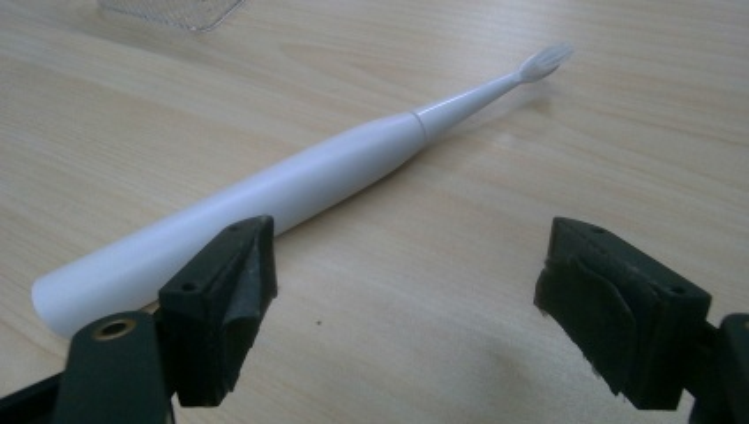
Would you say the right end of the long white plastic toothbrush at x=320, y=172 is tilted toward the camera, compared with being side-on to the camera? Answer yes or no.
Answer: No
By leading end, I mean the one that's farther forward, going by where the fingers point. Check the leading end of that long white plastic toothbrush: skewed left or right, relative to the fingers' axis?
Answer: Right
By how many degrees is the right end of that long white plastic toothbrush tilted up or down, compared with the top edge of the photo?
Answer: Up by 25°
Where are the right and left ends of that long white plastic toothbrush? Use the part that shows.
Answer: x=573, y=54 and x=35, y=307
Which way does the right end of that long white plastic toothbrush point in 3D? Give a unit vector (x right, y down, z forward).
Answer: (0.87, -0.44, 0.22)
